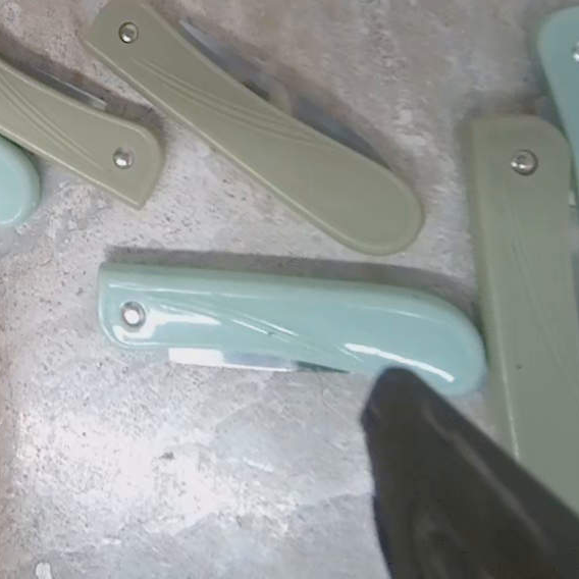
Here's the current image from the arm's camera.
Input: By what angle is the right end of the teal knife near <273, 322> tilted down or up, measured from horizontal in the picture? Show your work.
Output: Ends: right <483, 342>; left <96, 306>
Result: 5 degrees down
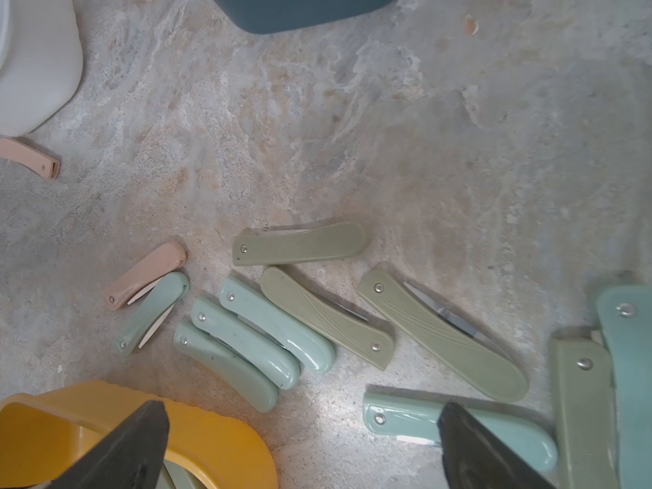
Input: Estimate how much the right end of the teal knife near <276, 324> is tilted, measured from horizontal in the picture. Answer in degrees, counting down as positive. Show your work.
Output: Ends: right <332, 365>; left <222, 284>
Result: 36
